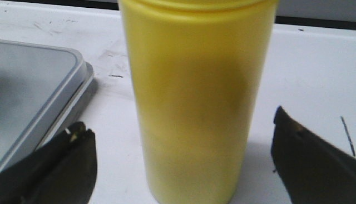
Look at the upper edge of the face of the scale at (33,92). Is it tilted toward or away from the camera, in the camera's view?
away
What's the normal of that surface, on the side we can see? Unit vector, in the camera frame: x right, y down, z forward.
(0.02, -0.69, -0.72)
